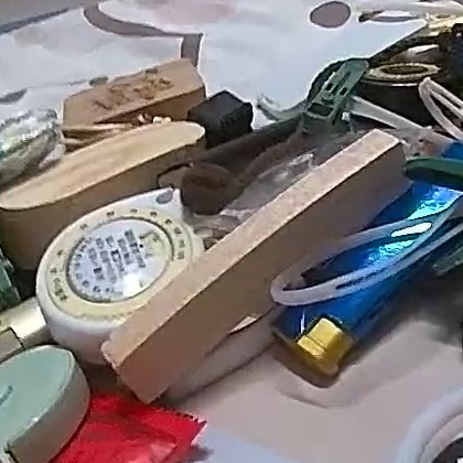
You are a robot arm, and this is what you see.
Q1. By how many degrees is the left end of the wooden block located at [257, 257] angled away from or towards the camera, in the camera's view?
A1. towards the camera by 13 degrees

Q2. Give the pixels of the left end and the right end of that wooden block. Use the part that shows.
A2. [123, 381] and [402, 144]

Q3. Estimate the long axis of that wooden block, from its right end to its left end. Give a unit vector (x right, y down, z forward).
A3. x=-0.77, y=0.61, z=-0.20

